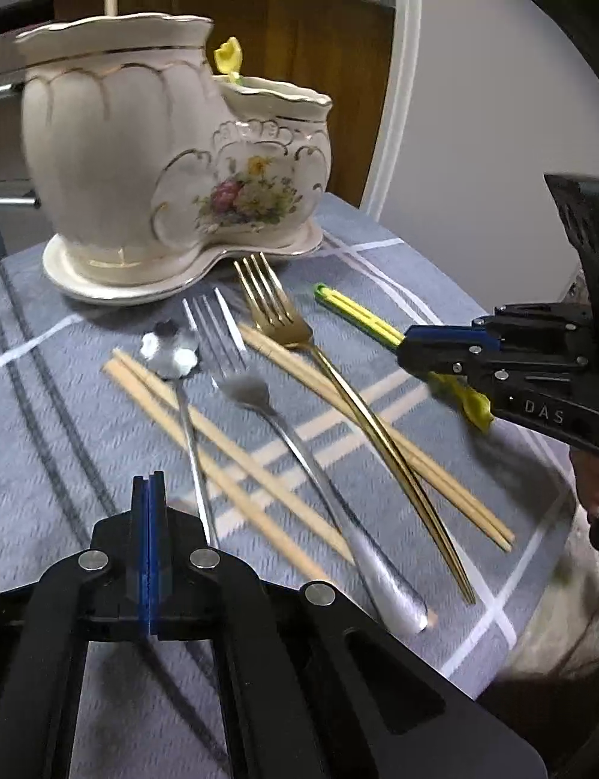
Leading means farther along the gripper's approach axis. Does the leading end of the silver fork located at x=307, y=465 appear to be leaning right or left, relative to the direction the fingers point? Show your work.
Ends: upper x=183, y=301; lower x=413, y=636
Axis, lower to upper (right, down, forward): x=-0.60, y=-0.72, z=0.35
Fingers: x=-0.39, y=-0.25, z=0.89
Result: Left.
